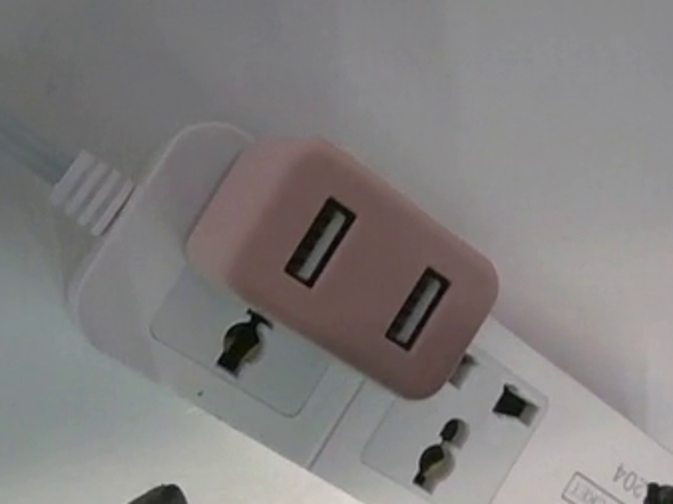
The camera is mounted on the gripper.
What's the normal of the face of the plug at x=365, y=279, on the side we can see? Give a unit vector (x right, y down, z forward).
[0.29, 0.04, -0.96]
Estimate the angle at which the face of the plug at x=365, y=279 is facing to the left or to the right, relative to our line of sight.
to the right by 19°
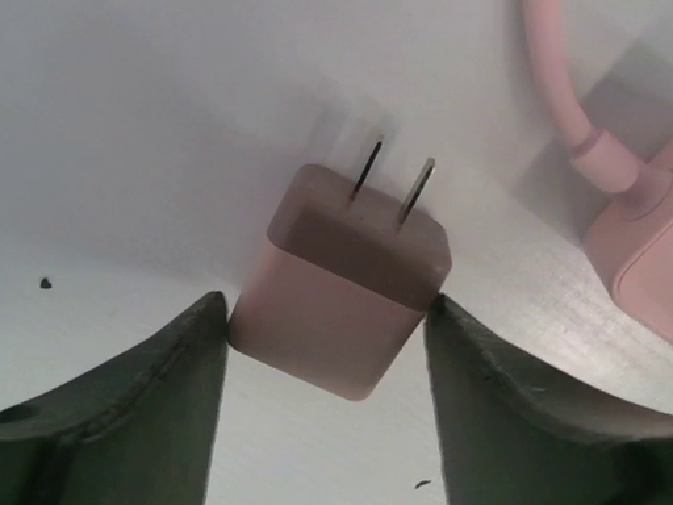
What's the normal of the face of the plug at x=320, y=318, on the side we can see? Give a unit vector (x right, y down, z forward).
[-0.07, 0.45, -0.89]
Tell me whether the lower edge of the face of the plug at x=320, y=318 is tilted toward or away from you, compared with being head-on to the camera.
away from me
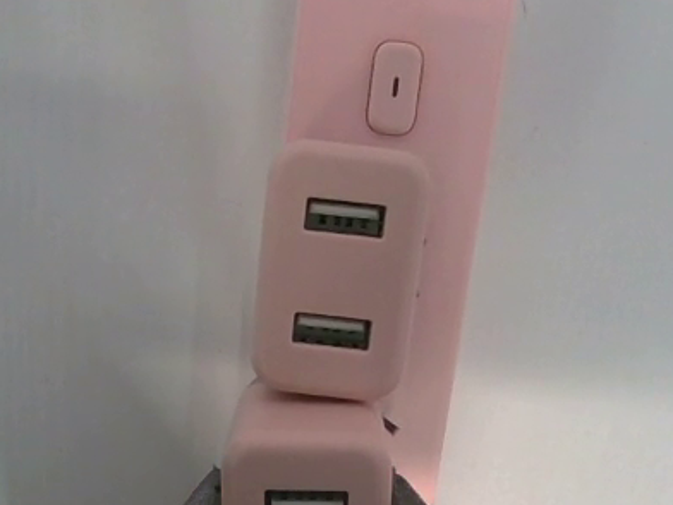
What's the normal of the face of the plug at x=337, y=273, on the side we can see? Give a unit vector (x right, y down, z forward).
[0.12, 0.00, -0.99]
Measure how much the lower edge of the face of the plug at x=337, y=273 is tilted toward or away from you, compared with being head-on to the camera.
away from me by 2°
